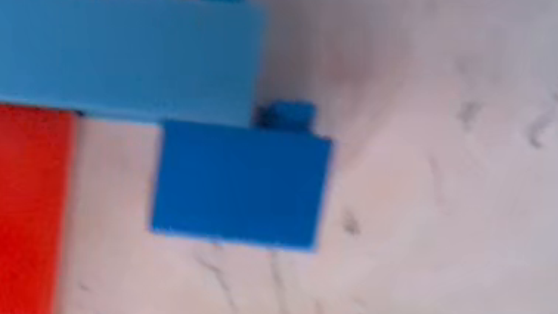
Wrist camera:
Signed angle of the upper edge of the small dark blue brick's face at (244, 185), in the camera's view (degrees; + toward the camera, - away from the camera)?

0

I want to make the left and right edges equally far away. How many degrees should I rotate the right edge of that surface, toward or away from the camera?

turn it 5° toward the camera

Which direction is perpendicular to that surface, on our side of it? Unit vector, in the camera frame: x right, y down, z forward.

[0.12, -0.02, -0.99]

